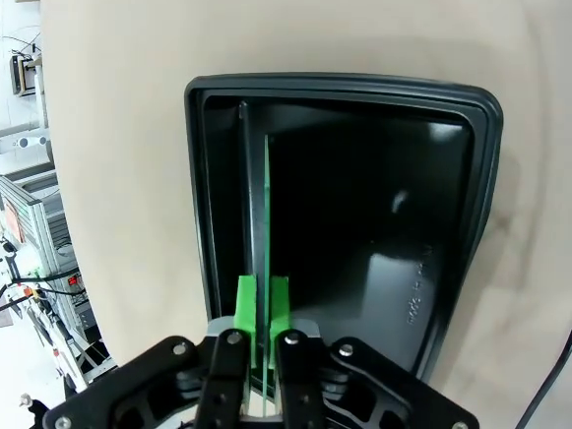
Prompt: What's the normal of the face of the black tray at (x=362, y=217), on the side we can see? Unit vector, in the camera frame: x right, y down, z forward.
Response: [-0.57, 0.33, -0.75]

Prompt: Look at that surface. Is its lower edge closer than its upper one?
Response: No.

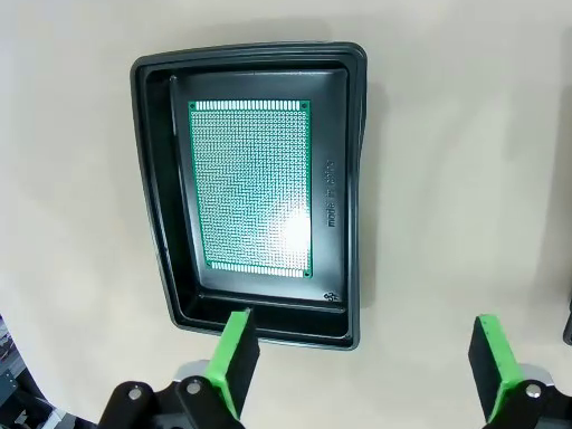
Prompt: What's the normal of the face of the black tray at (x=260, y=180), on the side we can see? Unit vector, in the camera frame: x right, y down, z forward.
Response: [-0.26, 0.38, -0.89]

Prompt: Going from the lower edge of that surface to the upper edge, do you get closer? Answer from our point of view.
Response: Yes.

